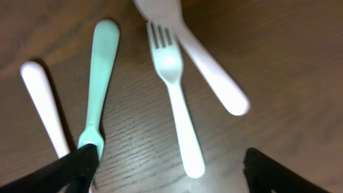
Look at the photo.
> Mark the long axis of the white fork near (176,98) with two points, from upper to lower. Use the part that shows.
(157,20) and (196,178)
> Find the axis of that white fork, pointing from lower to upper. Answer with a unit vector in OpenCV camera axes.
x=-0.24, y=-0.95, z=-0.20
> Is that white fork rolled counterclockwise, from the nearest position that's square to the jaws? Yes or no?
Yes
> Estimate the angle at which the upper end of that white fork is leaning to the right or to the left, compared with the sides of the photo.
14 deg to the left
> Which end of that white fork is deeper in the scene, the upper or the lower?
The lower end
